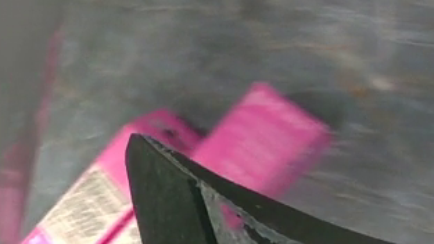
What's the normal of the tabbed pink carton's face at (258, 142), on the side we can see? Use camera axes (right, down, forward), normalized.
(-0.28, -0.25, -0.93)
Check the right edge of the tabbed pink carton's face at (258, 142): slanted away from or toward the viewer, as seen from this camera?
Toward
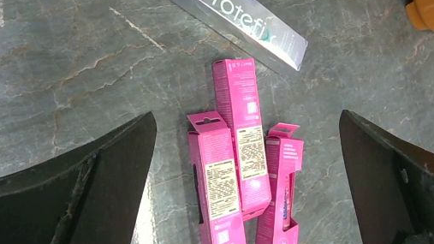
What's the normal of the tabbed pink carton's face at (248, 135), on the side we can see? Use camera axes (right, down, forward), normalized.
(0.49, 0.00, -0.87)
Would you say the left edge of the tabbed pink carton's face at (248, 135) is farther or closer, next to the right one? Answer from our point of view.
Closer
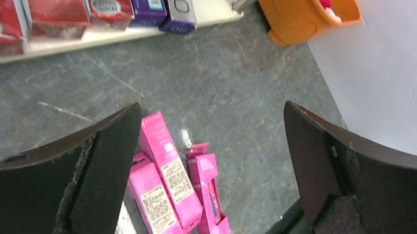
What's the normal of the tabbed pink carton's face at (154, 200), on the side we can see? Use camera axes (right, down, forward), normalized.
(0.57, -0.24, -0.79)
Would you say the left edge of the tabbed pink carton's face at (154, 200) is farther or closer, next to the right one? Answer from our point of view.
Closer
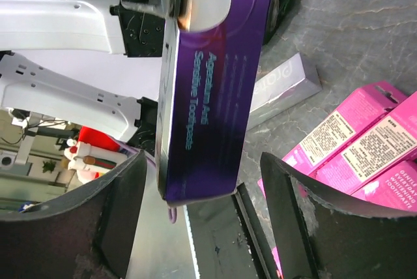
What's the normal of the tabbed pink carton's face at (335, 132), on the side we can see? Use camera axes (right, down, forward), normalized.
(-0.80, -0.27, -0.54)
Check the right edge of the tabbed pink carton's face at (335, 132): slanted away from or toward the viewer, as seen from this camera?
Toward
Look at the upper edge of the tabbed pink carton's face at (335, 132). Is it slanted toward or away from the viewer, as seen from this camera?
Away
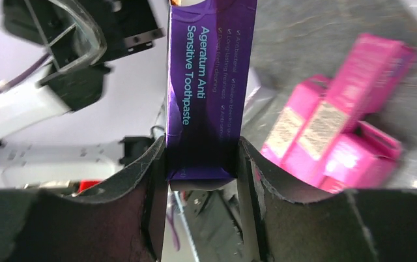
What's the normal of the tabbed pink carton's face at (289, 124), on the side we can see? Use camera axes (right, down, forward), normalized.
(-0.86, -0.18, -0.48)
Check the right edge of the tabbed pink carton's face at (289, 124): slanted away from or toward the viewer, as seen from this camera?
Toward
